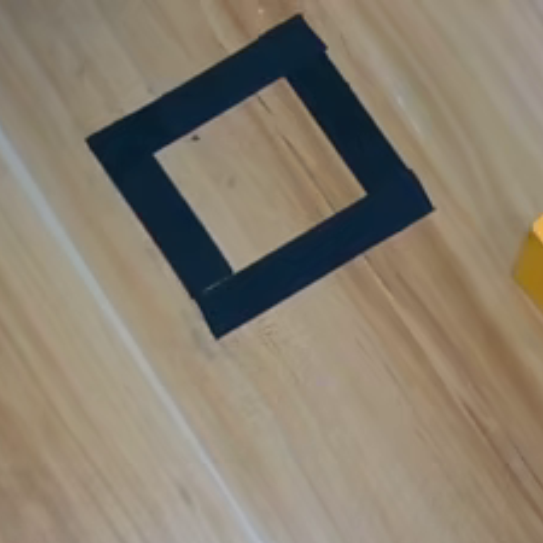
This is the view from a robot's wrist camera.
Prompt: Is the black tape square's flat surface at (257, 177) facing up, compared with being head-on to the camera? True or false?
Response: True.

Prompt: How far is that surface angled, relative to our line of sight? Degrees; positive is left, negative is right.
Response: 6

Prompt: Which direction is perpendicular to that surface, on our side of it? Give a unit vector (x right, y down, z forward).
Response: (-0.09, -0.42, -0.90)

